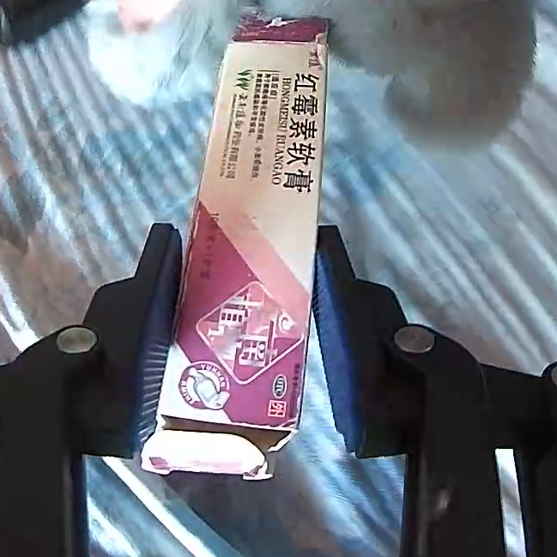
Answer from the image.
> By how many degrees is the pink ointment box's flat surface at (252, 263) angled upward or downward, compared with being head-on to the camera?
16° up
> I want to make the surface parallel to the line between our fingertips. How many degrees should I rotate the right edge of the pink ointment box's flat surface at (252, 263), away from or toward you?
0°
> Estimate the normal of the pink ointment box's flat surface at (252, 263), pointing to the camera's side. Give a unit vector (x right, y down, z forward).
[0.08, -0.25, -0.96]
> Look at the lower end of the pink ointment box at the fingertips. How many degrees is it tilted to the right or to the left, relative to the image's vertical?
8° left
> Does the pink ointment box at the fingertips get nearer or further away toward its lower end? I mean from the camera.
Nearer
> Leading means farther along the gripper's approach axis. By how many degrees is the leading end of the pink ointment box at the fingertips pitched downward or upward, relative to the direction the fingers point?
41° up
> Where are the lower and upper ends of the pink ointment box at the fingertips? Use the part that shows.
(217, 483) and (283, 15)
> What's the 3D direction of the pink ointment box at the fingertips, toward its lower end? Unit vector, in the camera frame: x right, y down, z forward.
[-0.11, 0.96, -0.26]
